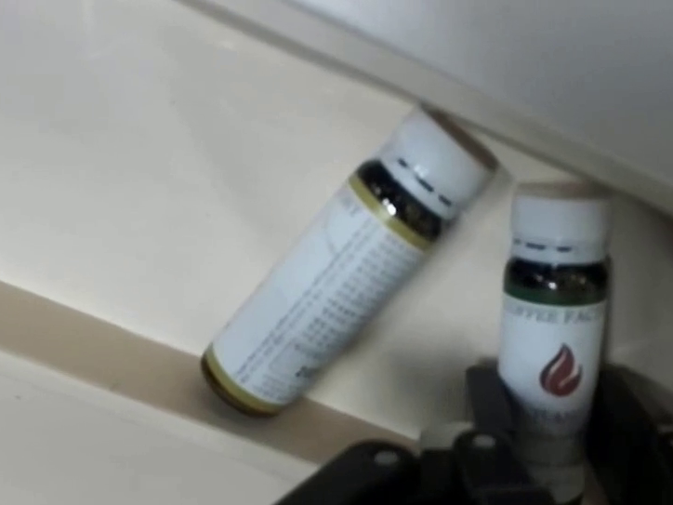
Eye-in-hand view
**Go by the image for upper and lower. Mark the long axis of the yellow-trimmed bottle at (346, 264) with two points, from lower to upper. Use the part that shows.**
(227, 401) and (465, 128)

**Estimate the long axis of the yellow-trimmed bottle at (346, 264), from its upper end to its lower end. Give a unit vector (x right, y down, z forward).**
x=-0.63, y=0.73, z=0.24

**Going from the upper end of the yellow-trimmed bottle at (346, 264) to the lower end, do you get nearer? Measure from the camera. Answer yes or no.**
no

